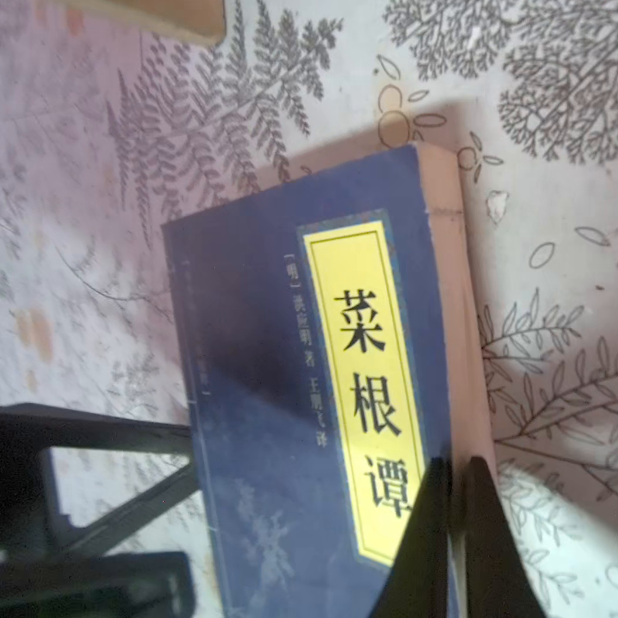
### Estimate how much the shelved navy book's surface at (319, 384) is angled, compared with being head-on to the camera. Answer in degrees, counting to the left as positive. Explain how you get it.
Normal (right, down, forward): (-0.76, 0.18, -0.62)
Result: 51

